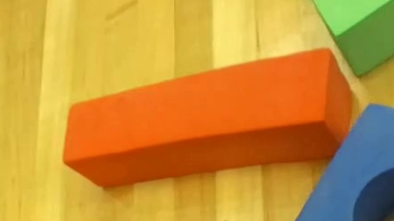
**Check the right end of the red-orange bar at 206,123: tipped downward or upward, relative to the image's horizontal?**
Up.

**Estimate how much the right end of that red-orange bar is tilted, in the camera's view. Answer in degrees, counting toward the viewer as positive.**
29

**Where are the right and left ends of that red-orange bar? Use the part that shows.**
357,94 and 61,151

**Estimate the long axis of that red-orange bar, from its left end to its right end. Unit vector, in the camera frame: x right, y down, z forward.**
(0.87, -0.17, -0.47)

